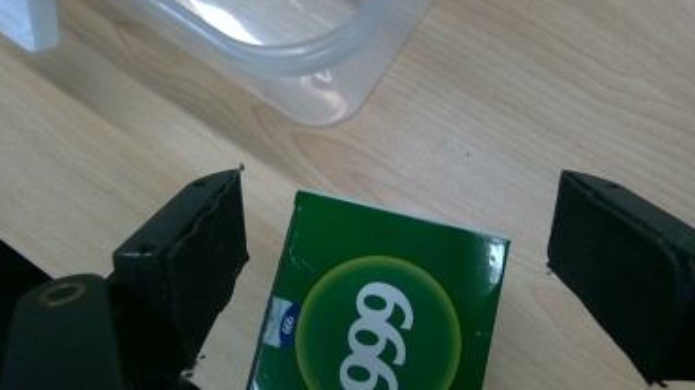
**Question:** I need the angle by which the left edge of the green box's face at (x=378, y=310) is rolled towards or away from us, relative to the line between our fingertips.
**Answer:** Away by 2°

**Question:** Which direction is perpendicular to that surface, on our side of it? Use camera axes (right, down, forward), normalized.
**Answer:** x=-0.06, y=-0.08, z=-1.00

